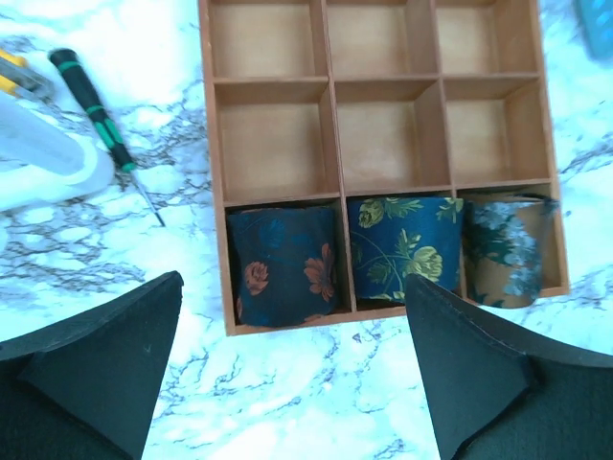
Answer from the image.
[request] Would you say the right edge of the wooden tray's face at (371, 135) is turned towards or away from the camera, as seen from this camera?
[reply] Away.
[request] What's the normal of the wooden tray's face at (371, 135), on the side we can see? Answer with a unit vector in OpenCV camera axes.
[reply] (0.14, -0.05, -0.99)
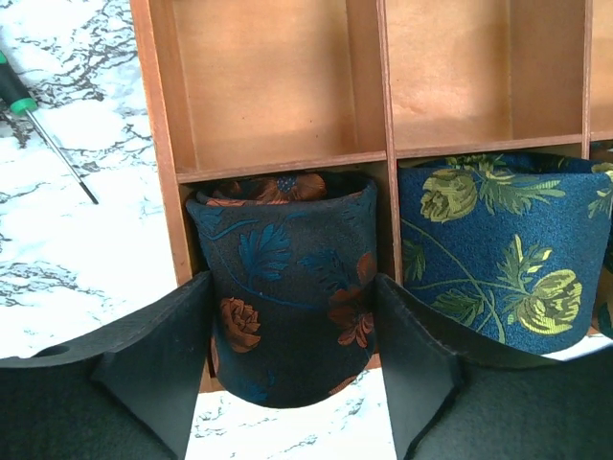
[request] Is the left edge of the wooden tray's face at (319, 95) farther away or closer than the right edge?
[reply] Closer.
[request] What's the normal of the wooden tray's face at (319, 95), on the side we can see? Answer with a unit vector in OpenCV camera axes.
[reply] (0.11, 0.15, -0.98)
